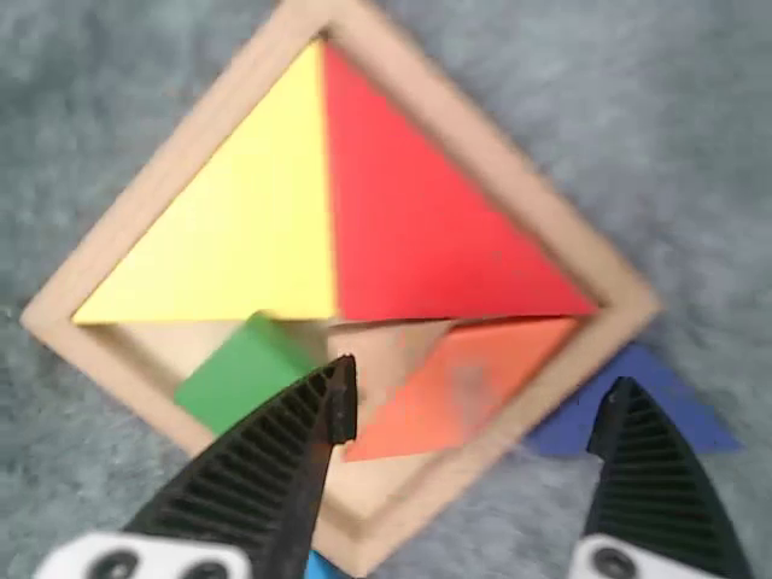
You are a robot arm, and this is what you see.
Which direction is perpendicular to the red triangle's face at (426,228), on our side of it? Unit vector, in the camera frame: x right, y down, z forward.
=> [0.02, 0.23, -0.97]
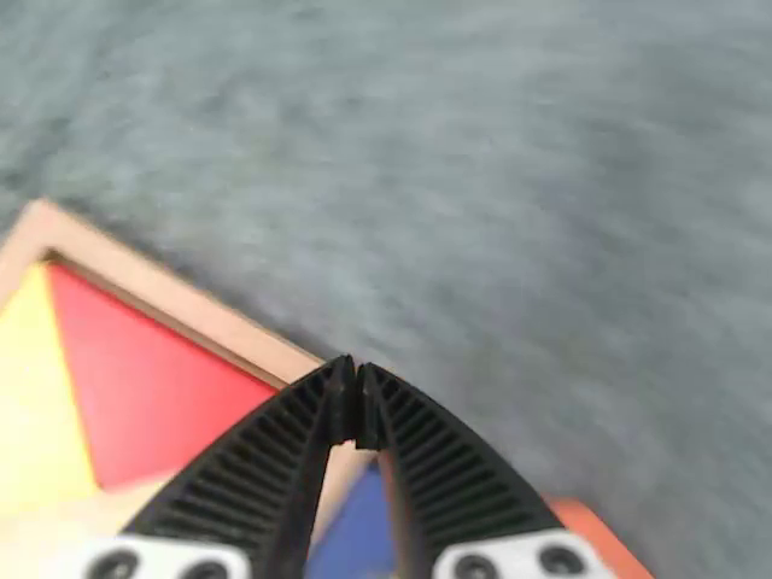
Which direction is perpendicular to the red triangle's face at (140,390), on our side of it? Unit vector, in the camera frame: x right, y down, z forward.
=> [0.09, 0.03, -1.00]
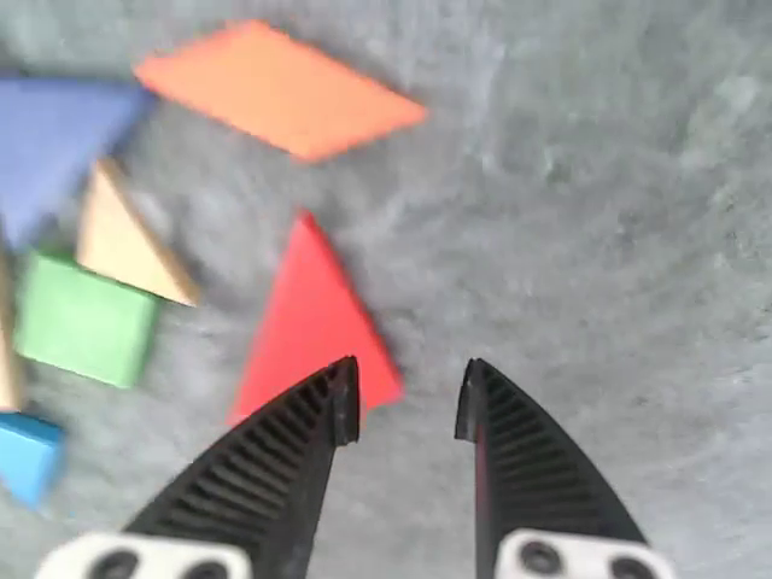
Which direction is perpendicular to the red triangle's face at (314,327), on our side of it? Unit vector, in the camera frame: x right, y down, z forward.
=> [-0.05, 0.40, -0.92]
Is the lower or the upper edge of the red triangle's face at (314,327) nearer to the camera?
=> the upper edge
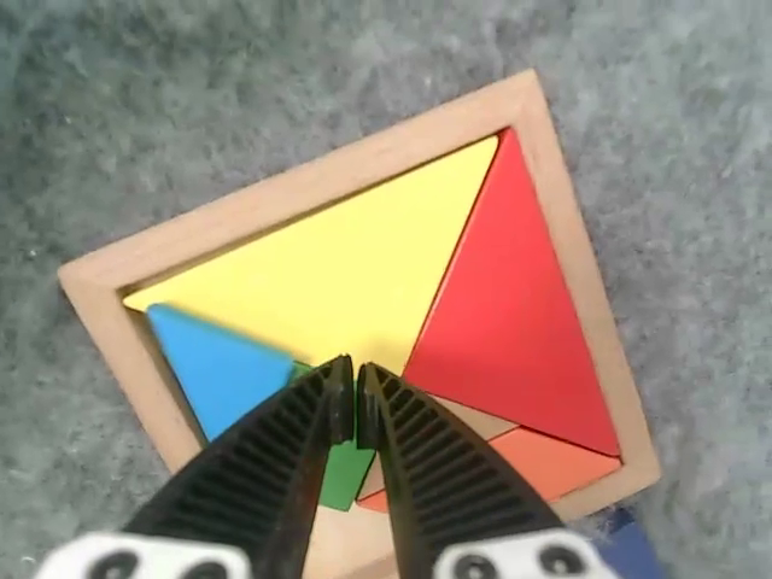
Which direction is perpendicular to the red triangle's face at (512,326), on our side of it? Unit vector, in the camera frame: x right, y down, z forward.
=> [0.13, 0.20, -0.97]
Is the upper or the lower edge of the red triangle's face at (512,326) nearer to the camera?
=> the upper edge
